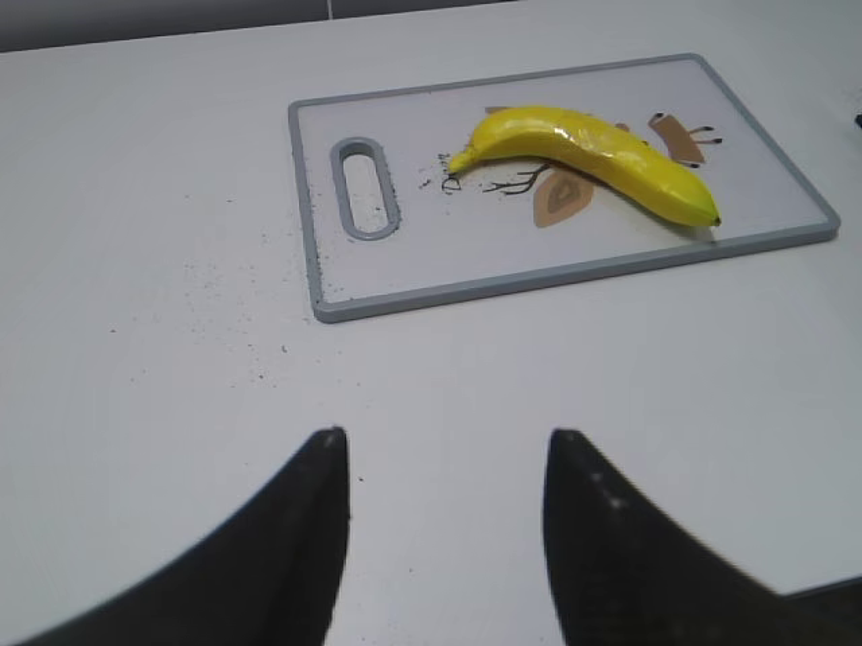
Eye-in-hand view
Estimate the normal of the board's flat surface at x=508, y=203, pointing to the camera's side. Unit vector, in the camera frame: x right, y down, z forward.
(-0.03, -0.60, -0.80)

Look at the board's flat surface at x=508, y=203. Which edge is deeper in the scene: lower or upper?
Upper

